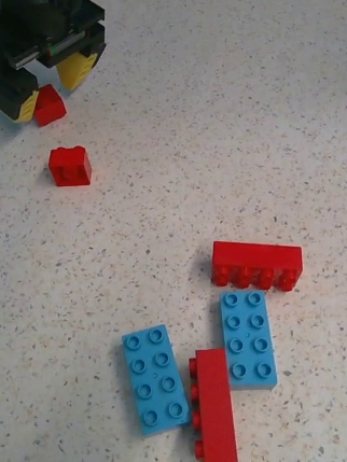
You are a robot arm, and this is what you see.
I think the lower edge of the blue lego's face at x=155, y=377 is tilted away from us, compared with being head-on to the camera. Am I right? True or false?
false

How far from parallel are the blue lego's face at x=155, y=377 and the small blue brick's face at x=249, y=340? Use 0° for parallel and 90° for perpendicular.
3°

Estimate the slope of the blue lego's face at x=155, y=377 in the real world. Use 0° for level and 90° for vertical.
2°

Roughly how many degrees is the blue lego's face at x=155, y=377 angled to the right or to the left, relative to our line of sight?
to the left by 7°

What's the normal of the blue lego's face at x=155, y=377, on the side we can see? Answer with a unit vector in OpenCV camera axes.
x=-0.08, y=-0.51, z=-0.86

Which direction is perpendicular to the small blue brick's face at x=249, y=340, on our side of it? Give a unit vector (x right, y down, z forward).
x=-0.02, y=-0.51, z=-0.86

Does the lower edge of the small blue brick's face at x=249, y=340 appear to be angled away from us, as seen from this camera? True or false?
false

